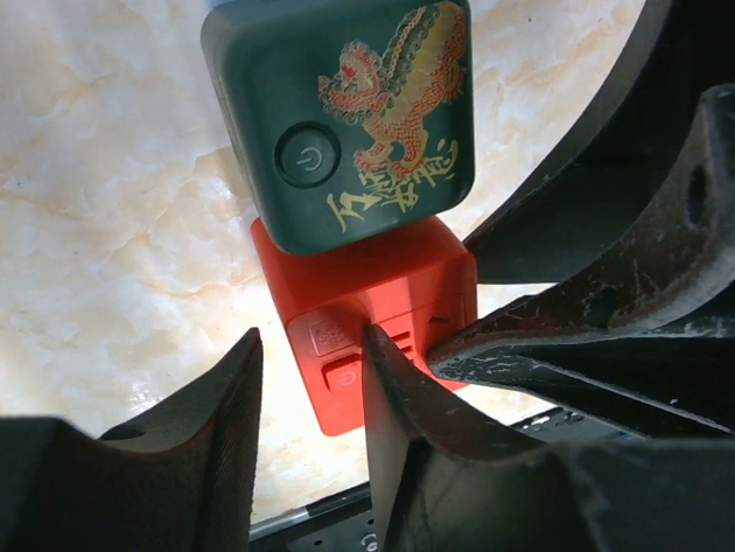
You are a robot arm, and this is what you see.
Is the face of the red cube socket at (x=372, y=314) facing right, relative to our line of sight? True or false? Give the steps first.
Normal (right, down, forward): x=0.32, y=0.49, z=-0.81
Result: True.
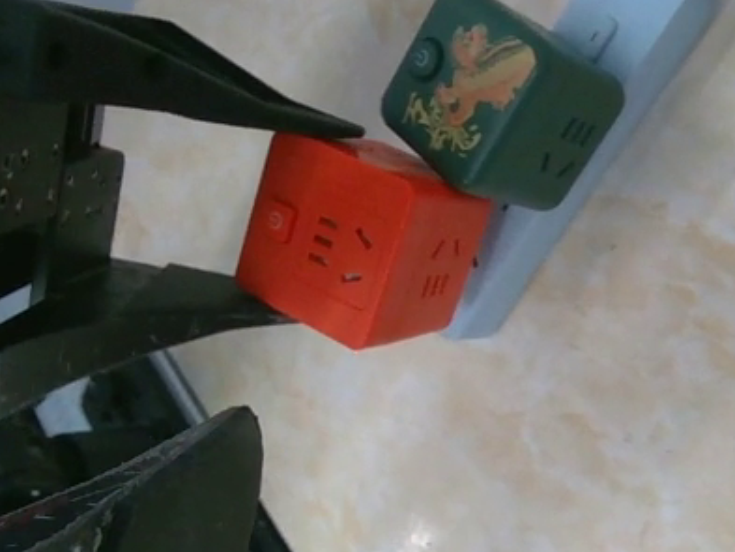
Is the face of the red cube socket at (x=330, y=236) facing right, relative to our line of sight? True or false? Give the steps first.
Normal (right, down, forward): x=-0.54, y=0.09, z=-0.84
Result: False.
